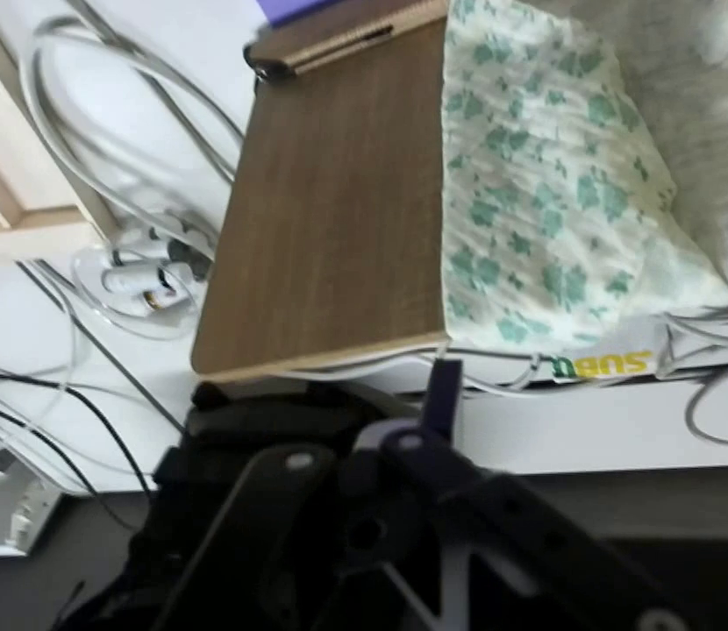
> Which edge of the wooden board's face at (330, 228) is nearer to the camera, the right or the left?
right
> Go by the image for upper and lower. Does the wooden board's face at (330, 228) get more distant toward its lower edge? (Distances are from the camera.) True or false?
false
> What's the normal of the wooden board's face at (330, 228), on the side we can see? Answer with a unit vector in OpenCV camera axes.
(-0.57, -0.42, -0.70)
